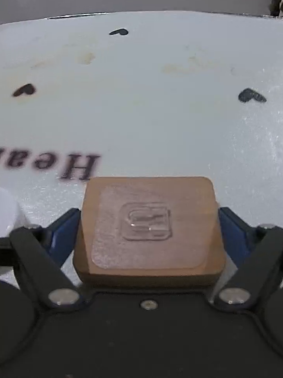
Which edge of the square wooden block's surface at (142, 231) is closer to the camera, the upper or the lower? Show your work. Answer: Normal (right, down, forward): [-0.04, -0.56, -0.82]
Result: Lower.
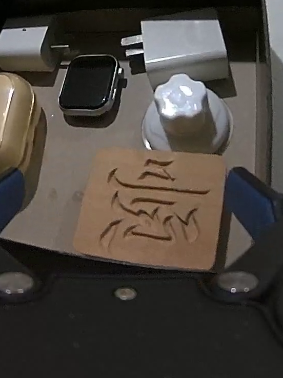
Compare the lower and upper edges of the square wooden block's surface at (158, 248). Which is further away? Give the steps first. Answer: Normal (right, down, forward): [-0.24, -0.29, -0.92]
Result: Upper.
